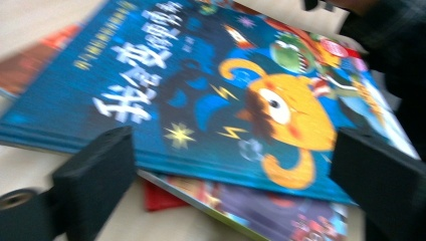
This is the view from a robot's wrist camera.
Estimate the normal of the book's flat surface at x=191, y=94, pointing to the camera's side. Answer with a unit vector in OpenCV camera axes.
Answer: [0.22, -0.59, -0.78]
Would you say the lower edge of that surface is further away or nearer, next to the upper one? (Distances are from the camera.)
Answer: Nearer.
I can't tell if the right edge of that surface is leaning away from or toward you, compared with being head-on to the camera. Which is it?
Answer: Away from me.
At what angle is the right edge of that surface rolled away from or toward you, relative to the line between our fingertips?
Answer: Away from me by 13 deg.
